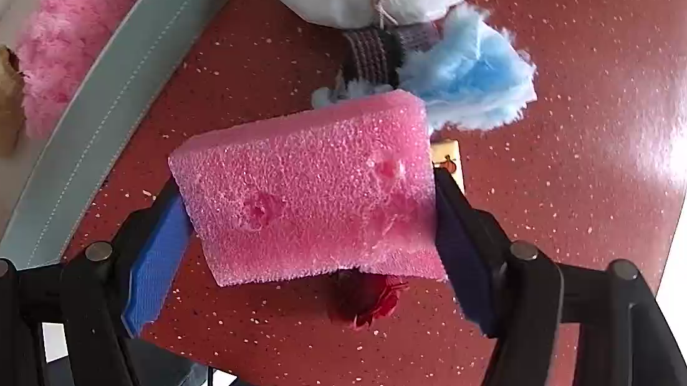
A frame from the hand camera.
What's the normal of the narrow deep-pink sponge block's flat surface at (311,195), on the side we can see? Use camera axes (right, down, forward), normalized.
x=0.05, y=0.38, z=-0.92

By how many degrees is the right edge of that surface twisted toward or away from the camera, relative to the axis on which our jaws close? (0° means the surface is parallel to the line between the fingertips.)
Toward the camera by 2 degrees

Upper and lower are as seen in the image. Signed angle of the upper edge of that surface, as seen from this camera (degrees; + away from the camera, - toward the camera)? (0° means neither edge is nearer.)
-23

